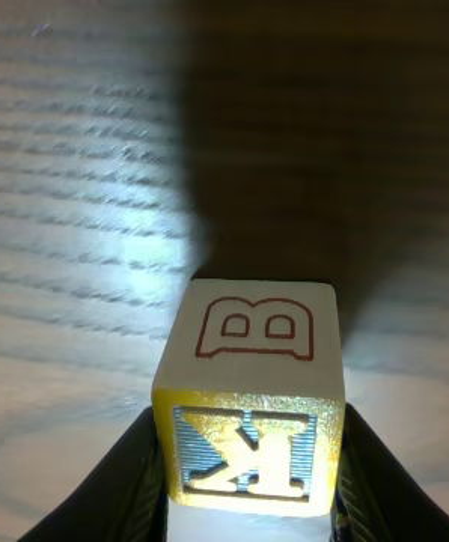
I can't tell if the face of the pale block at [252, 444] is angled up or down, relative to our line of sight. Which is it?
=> Down
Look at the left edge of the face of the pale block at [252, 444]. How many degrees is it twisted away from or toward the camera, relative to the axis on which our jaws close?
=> Away by 5 degrees
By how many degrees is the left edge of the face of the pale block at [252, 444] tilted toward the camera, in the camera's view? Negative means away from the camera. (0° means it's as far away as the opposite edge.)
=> -5
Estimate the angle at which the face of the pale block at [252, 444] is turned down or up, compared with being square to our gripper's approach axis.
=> 0 degrees
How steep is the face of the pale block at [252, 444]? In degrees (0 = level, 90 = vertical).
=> 7 degrees
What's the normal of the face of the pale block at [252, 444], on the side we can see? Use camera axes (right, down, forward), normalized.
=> (-0.12, 0.42, -0.90)
